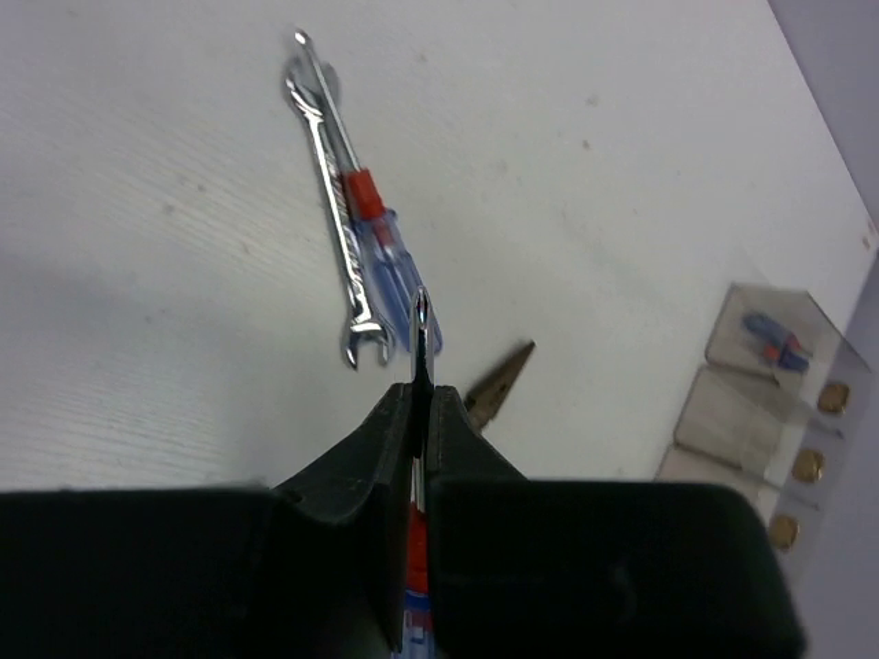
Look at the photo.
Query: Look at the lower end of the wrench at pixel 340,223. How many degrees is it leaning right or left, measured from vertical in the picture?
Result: 14° right
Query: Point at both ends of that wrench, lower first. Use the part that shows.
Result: 375,366 and 301,61
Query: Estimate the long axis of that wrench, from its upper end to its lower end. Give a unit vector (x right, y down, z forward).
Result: (0.18, 0.93, 0.33)
